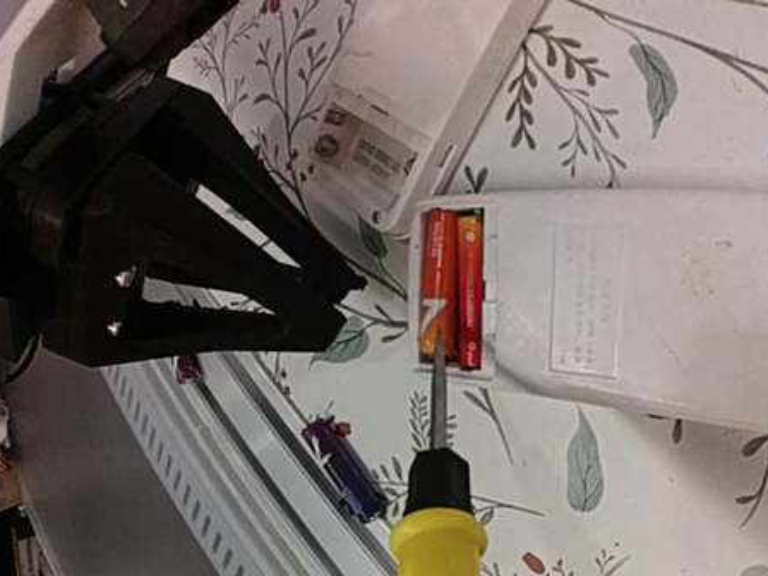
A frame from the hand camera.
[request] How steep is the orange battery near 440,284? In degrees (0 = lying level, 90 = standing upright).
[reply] 6 deg
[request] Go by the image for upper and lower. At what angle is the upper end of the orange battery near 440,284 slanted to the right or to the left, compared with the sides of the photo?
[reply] to the right by 3 deg
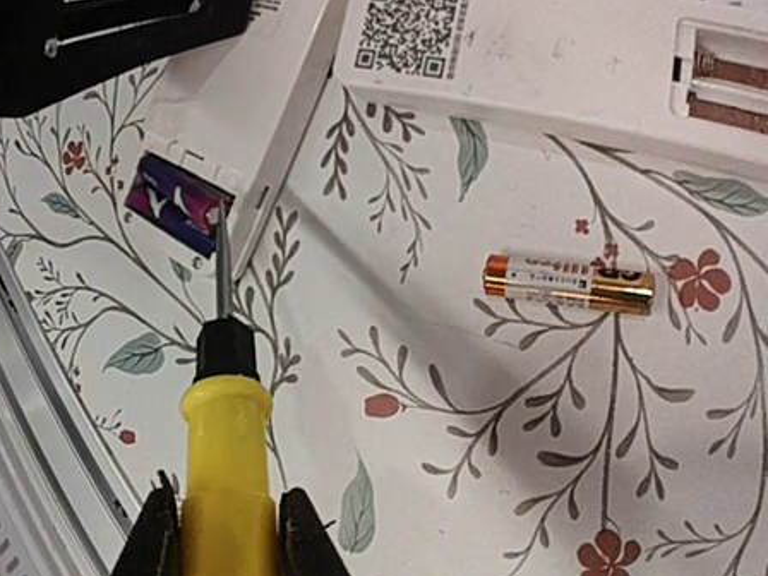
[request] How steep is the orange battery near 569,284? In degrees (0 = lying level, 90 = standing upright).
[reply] 1 deg
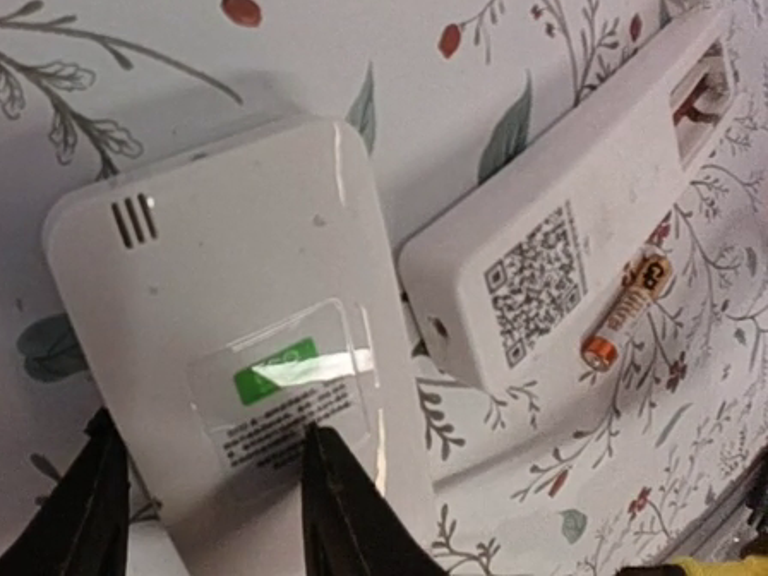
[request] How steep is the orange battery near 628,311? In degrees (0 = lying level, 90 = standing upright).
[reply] 2 deg
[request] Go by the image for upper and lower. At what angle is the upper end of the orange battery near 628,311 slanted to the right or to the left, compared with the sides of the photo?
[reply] to the right by 36 deg
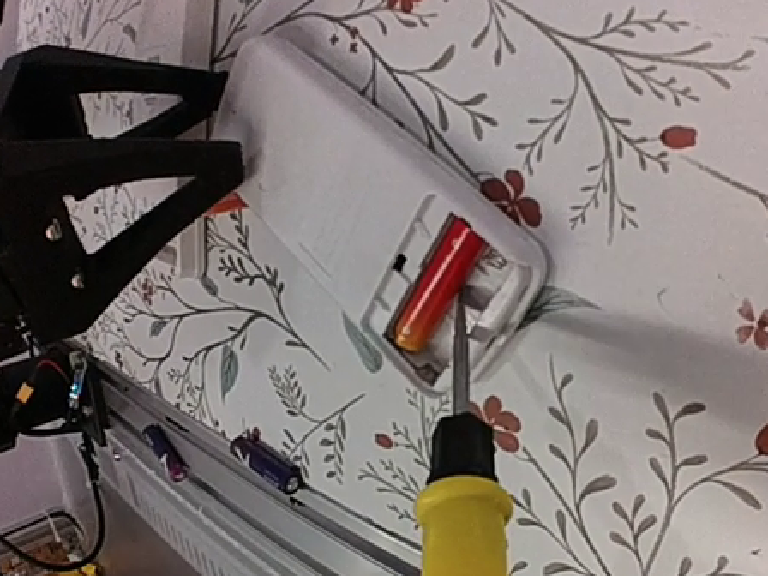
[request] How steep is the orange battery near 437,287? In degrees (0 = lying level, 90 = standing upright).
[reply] 1 deg
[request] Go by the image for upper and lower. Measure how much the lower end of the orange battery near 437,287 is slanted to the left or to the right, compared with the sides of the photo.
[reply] to the left by 29 deg
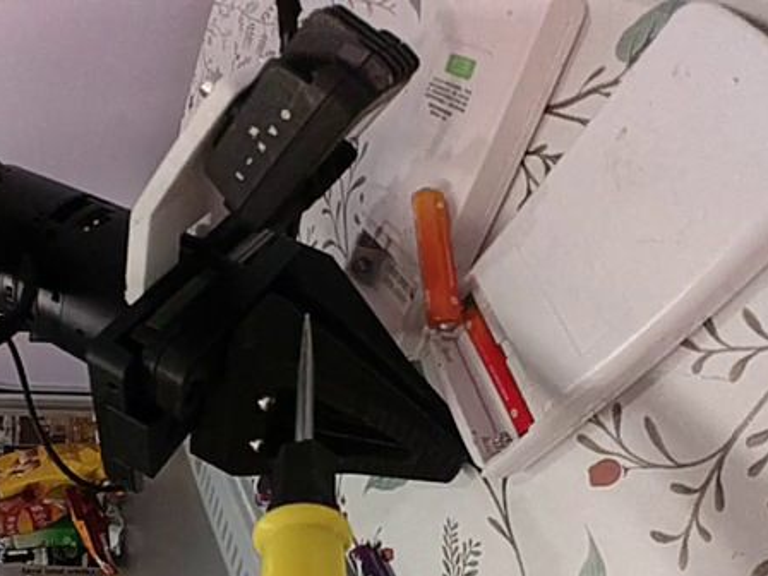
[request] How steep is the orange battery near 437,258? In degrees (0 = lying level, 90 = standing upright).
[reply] 2 deg
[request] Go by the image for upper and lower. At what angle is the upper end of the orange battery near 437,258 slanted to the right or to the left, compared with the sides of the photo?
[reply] to the left by 8 deg
